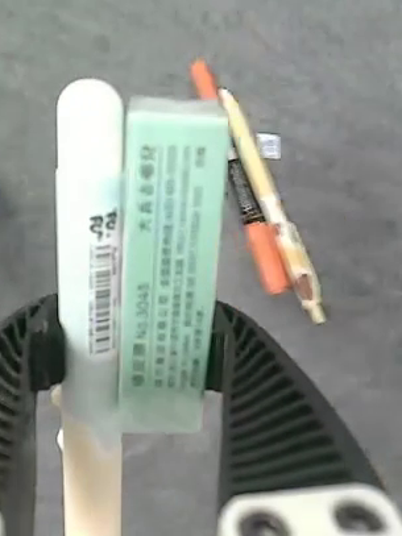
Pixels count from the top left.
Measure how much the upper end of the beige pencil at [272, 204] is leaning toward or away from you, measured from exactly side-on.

5° away.

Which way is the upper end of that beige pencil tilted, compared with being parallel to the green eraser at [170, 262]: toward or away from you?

Away.

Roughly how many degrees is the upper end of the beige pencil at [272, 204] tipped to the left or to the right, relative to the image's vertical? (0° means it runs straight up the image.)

24° left.

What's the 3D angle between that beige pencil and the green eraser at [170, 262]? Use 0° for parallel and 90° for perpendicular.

36°.

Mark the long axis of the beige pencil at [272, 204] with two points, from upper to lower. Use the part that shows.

[221, 88] and [323, 322]

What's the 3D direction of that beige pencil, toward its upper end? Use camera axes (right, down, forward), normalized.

x=-0.38, y=-0.92, z=0.03

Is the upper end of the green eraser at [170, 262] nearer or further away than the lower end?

Nearer.

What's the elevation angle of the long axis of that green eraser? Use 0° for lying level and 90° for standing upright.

32°.

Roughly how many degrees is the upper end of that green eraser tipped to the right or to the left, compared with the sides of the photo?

3° right.

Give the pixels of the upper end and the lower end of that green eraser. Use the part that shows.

[177, 99] and [162, 432]

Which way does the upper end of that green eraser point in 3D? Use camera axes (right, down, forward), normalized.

x=0.06, y=-0.91, z=-0.41

